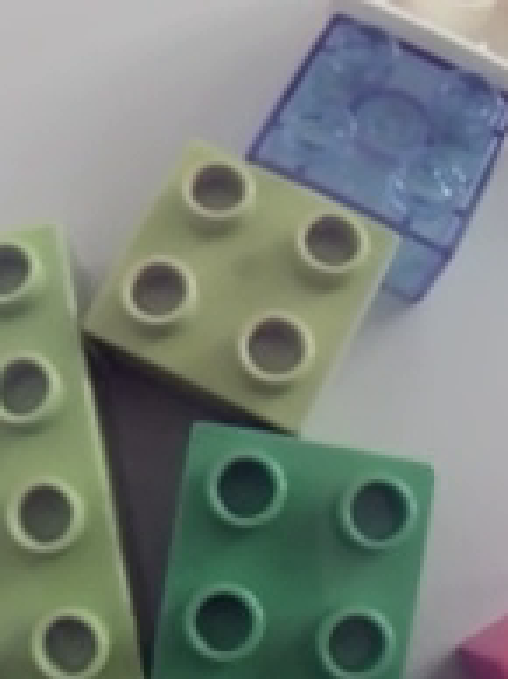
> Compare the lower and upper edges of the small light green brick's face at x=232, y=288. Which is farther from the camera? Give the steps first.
Normal (right, down, forward): (0.01, -0.25, -0.97)
Result: the upper edge
